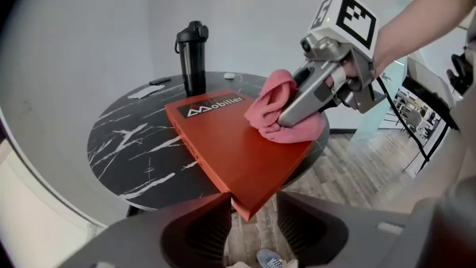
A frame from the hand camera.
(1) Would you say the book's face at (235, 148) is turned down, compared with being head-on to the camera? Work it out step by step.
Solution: Normal (right, down, forward): (0.04, -0.78, -0.63)
Result: No
